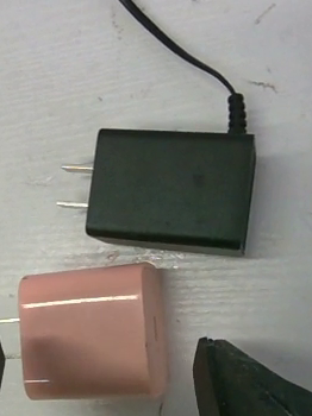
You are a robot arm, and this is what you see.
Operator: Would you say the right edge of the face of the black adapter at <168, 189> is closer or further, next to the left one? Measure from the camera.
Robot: closer
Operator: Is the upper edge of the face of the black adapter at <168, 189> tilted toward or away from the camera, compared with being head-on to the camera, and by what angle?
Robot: 12 degrees away from the camera
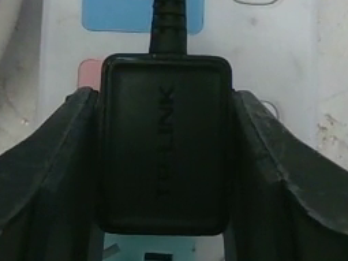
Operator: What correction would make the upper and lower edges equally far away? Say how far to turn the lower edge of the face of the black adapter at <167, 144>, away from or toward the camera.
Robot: turn it 5 degrees away from the camera
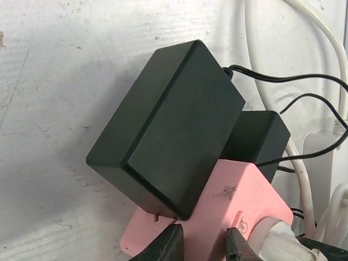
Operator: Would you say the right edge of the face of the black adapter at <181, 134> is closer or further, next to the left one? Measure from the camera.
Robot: further
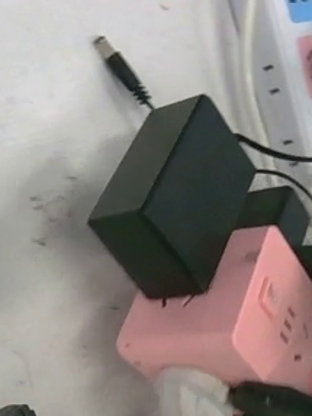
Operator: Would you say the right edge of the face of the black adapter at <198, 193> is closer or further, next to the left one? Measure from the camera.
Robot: further
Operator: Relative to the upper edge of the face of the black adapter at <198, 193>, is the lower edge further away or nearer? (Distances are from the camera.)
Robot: nearer
